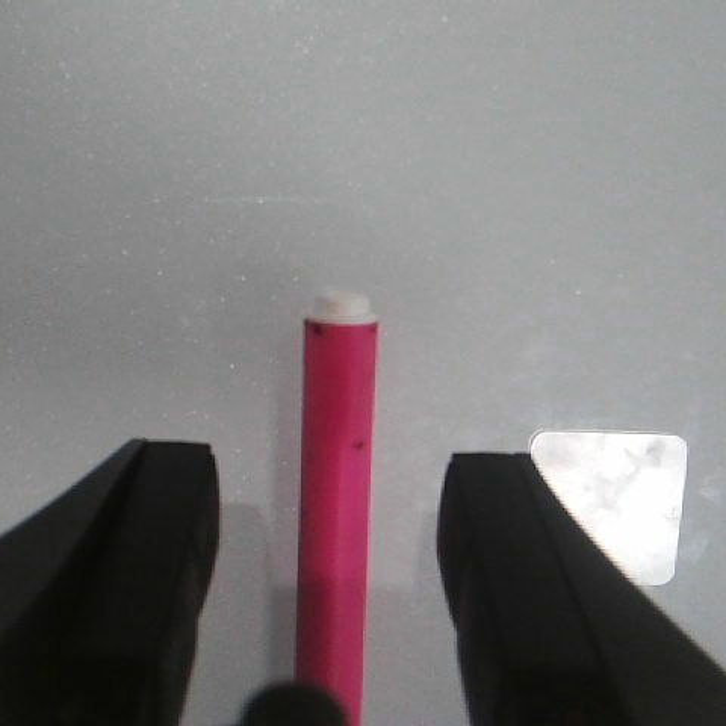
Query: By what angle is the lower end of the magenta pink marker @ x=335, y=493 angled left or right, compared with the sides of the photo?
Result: left by 1°
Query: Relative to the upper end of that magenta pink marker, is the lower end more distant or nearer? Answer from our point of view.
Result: more distant
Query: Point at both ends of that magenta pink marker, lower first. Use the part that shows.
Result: x=329, y=724 and x=340, y=292
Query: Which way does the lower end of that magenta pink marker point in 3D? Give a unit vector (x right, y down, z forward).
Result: [-0.03, 0.98, 0.20]
